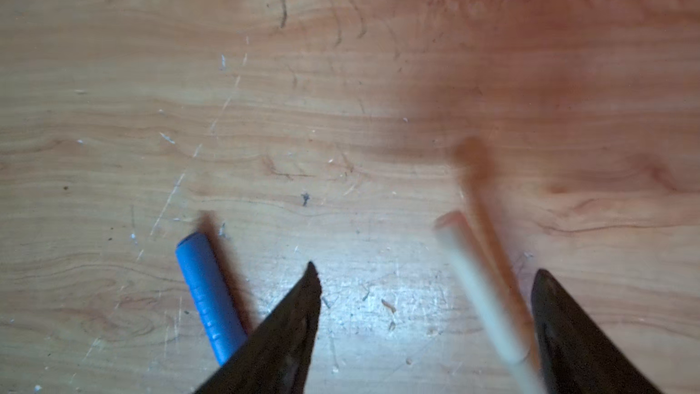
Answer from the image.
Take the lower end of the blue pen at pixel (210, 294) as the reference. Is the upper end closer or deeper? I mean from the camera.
Closer.

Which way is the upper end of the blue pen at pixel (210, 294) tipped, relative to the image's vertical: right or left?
Left.

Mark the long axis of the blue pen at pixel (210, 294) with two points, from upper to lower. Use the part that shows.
(188, 235) and (233, 356)

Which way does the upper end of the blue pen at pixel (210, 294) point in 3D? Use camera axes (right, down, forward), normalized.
(-0.37, -0.91, -0.18)

